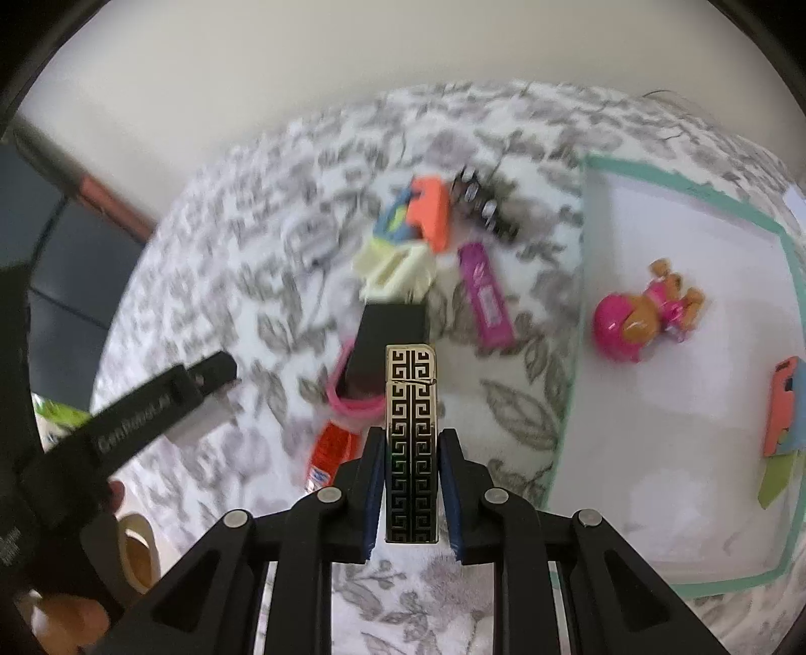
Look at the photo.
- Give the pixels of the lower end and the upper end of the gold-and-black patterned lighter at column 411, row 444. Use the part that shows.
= column 412, row 543 and column 410, row 344
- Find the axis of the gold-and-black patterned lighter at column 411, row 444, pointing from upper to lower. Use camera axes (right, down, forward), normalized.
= x=0.01, y=0.92, z=-0.40
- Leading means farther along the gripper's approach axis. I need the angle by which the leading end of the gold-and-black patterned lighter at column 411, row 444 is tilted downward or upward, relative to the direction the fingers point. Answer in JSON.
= {"direction": "up", "degrees": 57}
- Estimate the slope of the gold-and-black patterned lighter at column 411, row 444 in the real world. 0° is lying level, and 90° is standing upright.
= 1 deg
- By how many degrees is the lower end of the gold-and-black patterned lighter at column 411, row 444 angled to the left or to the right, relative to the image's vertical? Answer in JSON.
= {"direction": "right", "degrees": 1}
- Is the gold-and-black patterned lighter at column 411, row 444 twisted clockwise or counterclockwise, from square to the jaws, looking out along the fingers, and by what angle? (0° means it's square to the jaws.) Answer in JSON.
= {"direction": "CCW", "degrees": 1}
